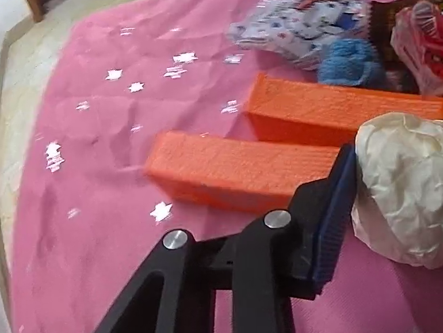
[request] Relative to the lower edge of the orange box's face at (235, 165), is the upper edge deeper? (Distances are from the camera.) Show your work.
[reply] Normal (right, down, forward): (-0.37, -0.45, -0.82)
Result: yes
